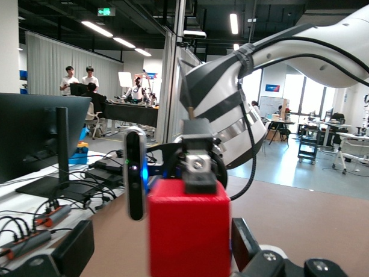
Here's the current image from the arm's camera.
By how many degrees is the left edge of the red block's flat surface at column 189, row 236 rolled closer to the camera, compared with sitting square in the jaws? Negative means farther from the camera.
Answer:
2
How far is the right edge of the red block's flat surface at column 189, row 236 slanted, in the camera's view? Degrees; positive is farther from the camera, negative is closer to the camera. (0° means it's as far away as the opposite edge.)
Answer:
4
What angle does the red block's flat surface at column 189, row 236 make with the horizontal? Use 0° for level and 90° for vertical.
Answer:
82°
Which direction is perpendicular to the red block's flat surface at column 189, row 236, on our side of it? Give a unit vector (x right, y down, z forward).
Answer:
[0.05, 0.03, -1.00]
